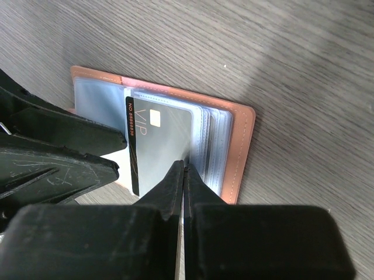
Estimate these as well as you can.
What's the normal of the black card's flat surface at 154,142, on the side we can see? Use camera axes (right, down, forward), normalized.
x=-0.51, y=0.34, z=-0.79

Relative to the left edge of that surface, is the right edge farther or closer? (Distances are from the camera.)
Closer.

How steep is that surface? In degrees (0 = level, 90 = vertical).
2 degrees.

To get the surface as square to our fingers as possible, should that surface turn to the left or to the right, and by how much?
Turn it 33 degrees right.

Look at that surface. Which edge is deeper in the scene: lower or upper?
Lower.

